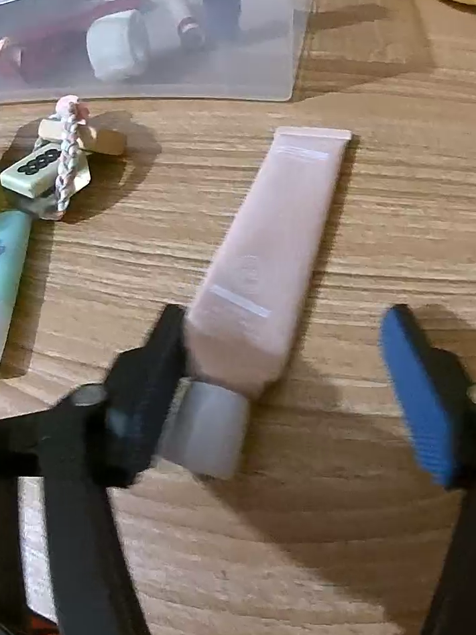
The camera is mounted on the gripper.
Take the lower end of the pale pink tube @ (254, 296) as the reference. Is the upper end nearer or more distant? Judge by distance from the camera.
more distant

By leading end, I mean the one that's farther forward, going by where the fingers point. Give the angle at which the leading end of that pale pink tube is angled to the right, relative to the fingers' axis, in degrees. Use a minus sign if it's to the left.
18

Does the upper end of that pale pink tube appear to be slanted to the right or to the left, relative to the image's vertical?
to the right

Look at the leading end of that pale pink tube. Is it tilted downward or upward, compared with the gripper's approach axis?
upward

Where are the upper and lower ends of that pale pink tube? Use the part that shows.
(314, 119) and (195, 472)

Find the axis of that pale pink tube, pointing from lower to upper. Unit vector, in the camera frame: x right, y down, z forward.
(0.31, -0.87, 0.38)

